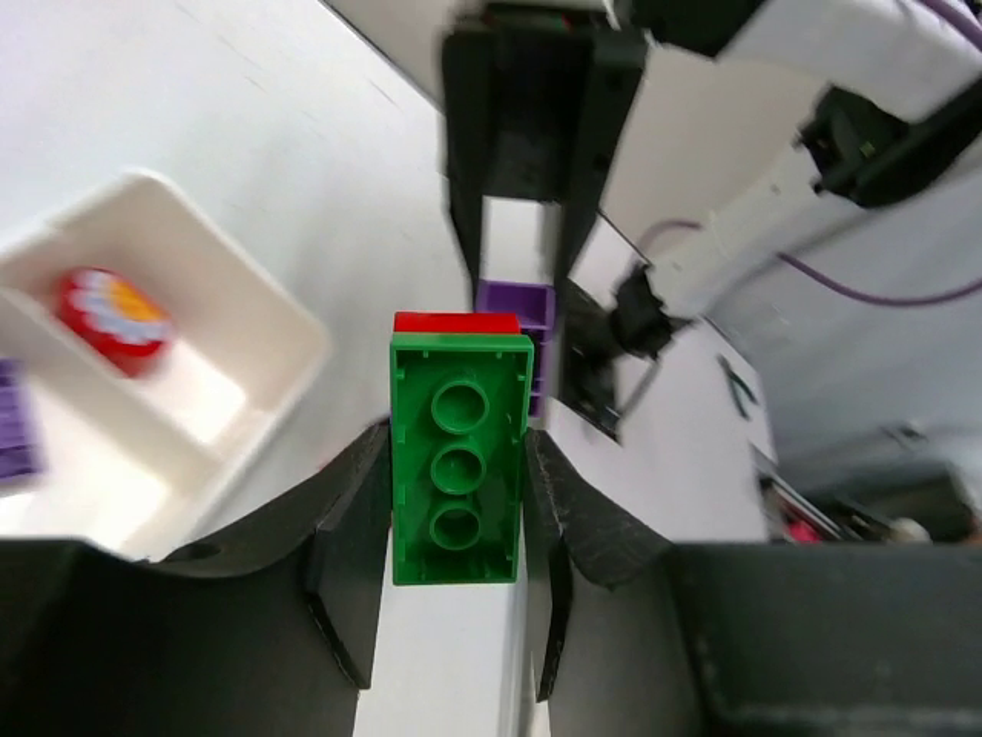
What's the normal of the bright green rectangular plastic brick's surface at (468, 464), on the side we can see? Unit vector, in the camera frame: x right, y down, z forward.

(0.08, 0.29, -0.95)

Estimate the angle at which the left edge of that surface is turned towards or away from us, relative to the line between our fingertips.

4° towards us

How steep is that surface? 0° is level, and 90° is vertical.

59°

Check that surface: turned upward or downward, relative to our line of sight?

Downward

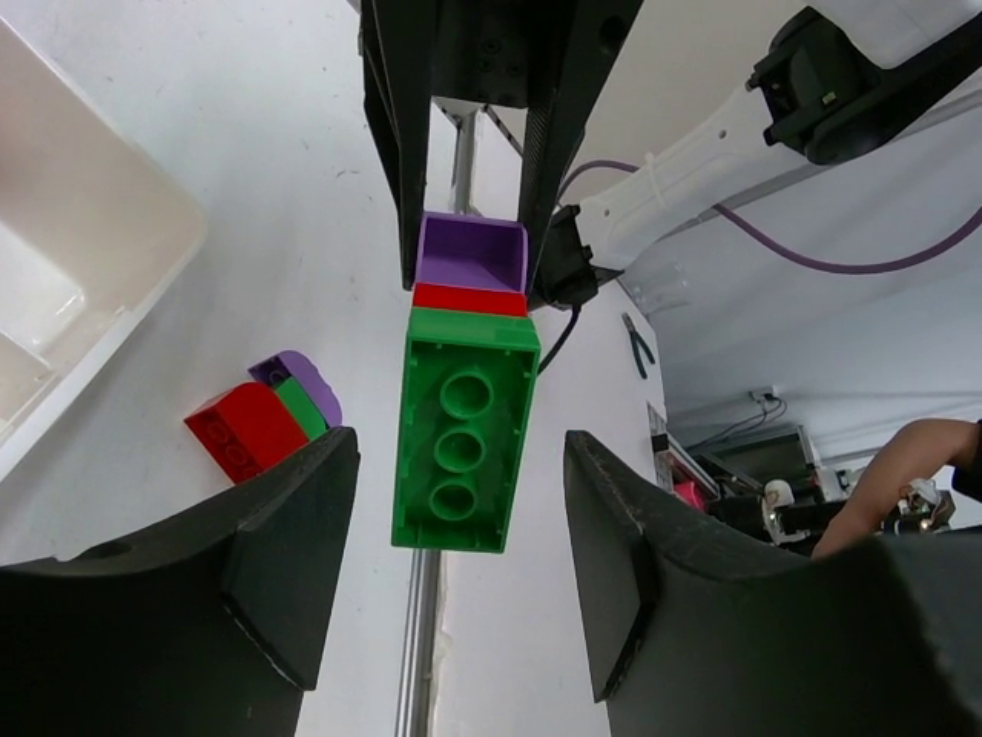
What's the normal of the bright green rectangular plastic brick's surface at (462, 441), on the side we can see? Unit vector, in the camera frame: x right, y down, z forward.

(0.03, 0.45, -0.89)

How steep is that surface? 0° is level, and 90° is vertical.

71°

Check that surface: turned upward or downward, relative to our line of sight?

Downward

